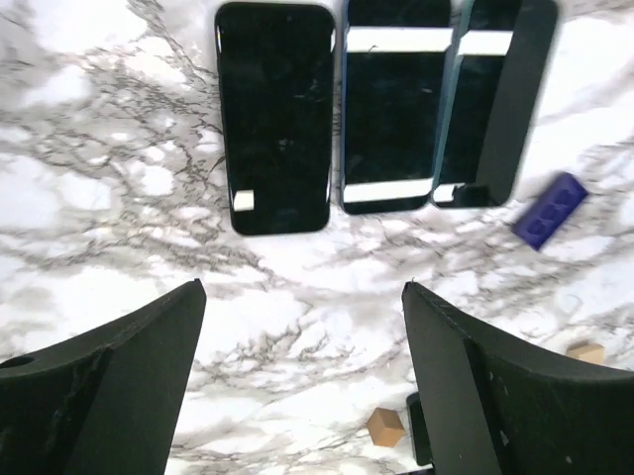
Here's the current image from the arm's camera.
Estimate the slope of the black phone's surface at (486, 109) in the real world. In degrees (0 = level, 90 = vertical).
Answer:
1°
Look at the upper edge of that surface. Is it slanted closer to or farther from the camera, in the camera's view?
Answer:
closer
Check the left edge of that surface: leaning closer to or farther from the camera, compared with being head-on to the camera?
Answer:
closer
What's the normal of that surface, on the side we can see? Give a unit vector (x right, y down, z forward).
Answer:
[0.19, 0.42, -0.89]
